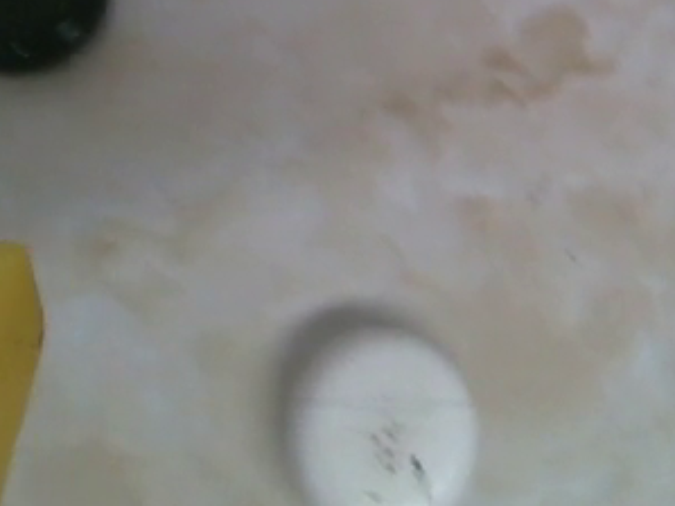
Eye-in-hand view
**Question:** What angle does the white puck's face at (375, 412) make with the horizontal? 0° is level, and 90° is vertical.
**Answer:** 0 degrees

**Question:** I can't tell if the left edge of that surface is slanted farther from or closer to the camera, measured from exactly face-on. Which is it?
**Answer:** Closer to the camera

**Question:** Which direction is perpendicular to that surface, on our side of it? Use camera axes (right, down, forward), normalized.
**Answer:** (0.15, -0.10, -0.98)

